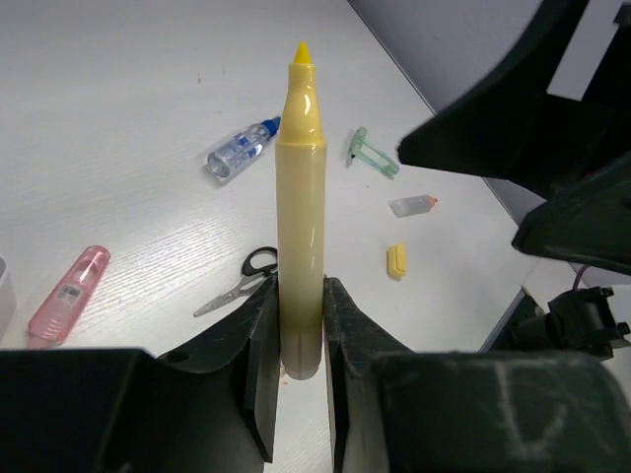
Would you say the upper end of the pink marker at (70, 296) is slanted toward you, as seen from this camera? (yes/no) No
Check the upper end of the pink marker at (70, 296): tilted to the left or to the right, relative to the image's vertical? To the right
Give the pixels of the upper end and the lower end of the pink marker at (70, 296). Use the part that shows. (102, 247) and (34, 350)
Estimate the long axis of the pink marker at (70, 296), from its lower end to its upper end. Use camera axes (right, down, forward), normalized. (0.18, -0.76, 0.63)
